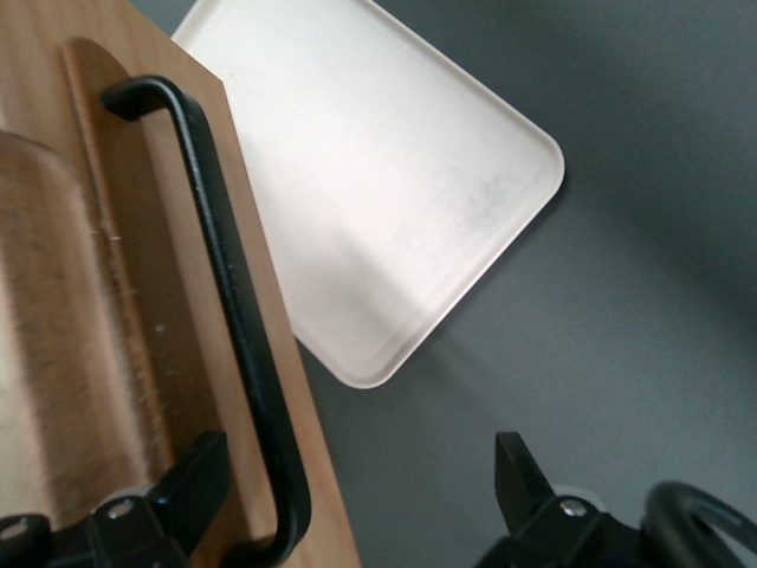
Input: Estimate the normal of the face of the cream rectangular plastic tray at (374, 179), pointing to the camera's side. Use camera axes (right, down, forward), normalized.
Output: [-0.23, -0.01, -0.97]
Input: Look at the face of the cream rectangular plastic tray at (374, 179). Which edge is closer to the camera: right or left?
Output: right
